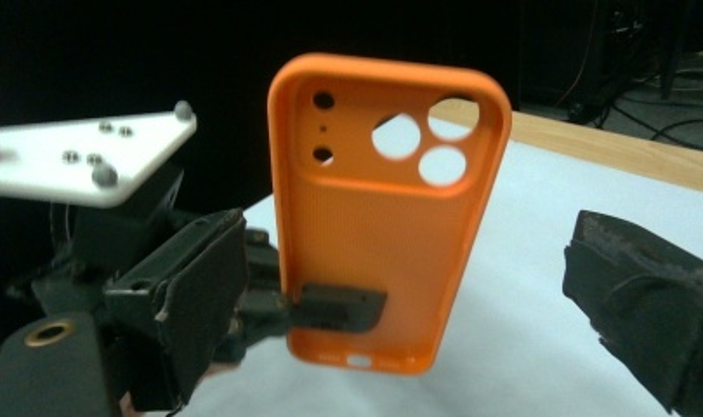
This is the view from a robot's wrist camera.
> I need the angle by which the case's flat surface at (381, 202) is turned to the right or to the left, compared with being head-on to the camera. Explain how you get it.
Normal (right, down, forward): x=-0.12, y=0.58, z=-0.81
Result: 4° left.
